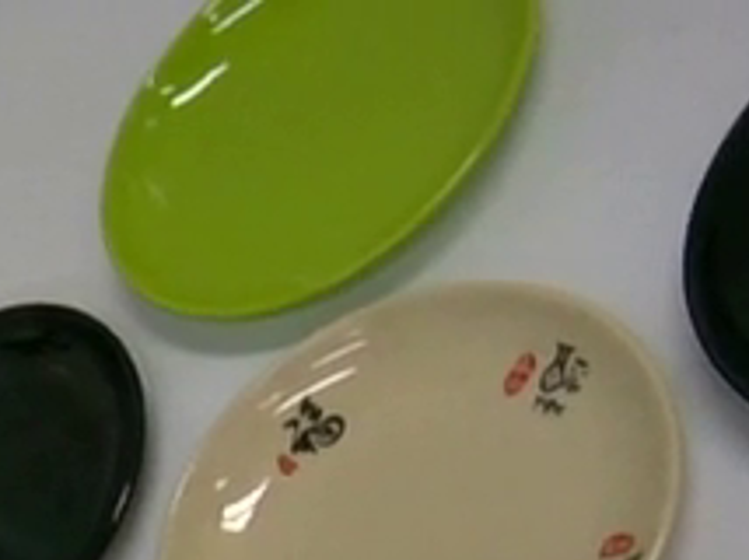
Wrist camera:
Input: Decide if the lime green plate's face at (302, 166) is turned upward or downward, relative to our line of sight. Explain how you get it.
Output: Normal (right, down, forward): x=-0.38, y=-0.54, z=-0.76
Result: Up
